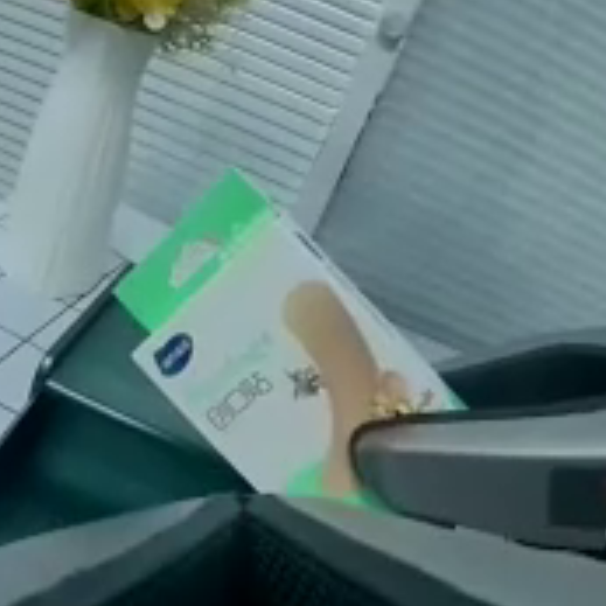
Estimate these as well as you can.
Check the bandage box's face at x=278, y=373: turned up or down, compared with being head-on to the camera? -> Down
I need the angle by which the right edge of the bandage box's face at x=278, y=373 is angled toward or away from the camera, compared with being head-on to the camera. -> 9 degrees toward
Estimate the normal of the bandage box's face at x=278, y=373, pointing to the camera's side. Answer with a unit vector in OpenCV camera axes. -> (-0.11, 0.17, -0.98)
